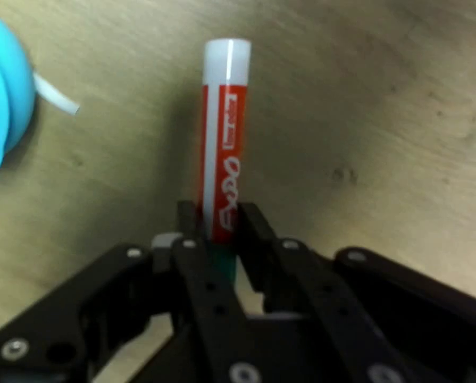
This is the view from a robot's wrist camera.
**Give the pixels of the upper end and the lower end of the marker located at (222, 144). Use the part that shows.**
(228, 38) and (215, 243)

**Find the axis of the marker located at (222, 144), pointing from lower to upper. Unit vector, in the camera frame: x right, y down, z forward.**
[0.07, -0.99, -0.16]

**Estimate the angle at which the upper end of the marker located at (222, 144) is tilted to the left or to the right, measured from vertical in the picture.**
To the right by 4°.

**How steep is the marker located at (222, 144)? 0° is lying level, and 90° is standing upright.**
14°.

